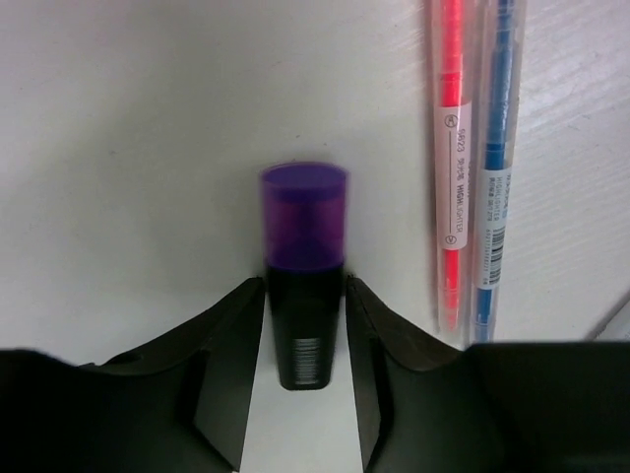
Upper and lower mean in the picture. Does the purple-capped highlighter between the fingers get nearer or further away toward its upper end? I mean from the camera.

nearer

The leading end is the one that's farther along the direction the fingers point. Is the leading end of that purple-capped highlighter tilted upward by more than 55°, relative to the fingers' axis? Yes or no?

yes

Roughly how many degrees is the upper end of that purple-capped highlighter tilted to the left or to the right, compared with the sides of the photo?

to the left by 1°

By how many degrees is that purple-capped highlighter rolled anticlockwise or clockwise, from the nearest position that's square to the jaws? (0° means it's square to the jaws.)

0°

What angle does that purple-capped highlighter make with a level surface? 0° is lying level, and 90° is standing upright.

3°

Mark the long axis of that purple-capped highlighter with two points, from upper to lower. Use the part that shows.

<301, 163> and <307, 389>

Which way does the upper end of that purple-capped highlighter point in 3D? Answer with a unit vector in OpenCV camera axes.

(0.00, -0.86, -0.52)

